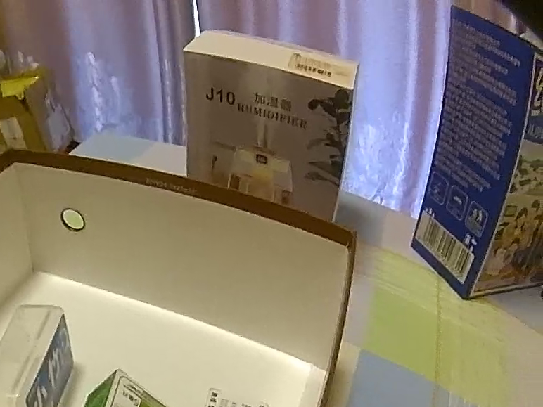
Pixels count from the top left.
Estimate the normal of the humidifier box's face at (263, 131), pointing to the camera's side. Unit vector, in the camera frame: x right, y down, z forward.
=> x=-0.24, y=0.41, z=-0.88
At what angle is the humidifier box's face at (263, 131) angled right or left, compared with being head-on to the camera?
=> 14 deg left
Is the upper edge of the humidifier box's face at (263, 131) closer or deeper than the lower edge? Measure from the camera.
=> closer
